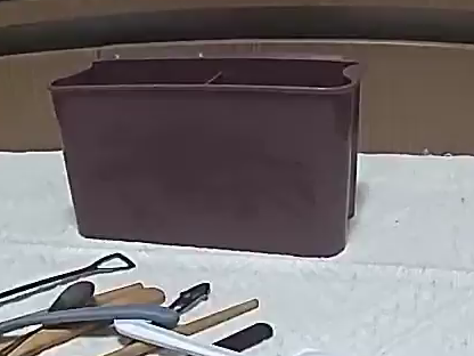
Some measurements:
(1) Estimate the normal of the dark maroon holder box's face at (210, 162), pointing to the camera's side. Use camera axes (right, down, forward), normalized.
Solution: (-0.27, 0.38, -0.88)
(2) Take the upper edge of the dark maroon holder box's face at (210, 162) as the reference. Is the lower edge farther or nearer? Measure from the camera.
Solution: Farther.
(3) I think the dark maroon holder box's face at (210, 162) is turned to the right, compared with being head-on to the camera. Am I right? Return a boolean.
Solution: False
